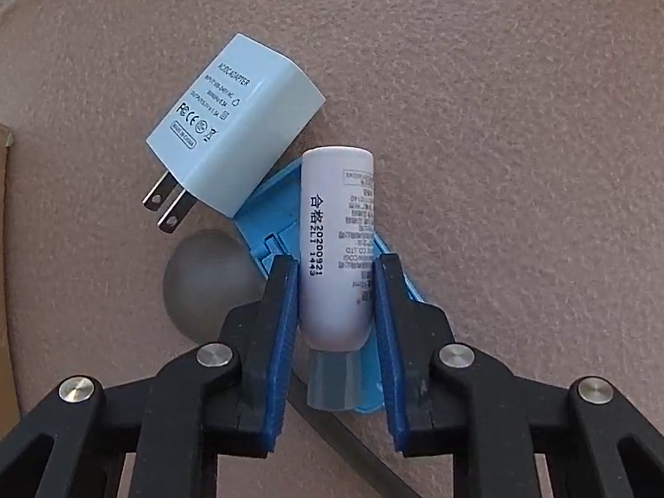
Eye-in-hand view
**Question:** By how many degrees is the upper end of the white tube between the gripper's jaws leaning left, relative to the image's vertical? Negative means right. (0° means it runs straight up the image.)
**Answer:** 0

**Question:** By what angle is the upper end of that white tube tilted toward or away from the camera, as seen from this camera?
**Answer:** Toward by 2 degrees.

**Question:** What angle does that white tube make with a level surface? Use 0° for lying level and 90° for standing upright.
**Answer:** 3 degrees.

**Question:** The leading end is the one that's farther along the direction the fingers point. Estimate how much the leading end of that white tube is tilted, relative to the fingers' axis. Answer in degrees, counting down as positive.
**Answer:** -64

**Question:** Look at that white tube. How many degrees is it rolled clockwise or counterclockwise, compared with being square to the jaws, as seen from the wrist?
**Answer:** 0 degrees.

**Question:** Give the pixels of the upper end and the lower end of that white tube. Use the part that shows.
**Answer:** column 335, row 146 and column 336, row 352

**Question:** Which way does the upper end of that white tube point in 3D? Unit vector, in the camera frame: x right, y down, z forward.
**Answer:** [0.00, -1.00, -0.02]

